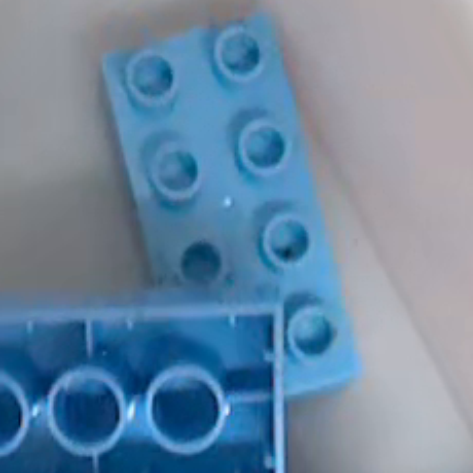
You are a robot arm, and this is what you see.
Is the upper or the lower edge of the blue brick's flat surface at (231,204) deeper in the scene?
upper
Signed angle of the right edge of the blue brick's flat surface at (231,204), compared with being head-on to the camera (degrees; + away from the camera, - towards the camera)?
6
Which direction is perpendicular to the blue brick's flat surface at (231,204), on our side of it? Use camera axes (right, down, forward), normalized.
[0.10, -0.26, -0.96]
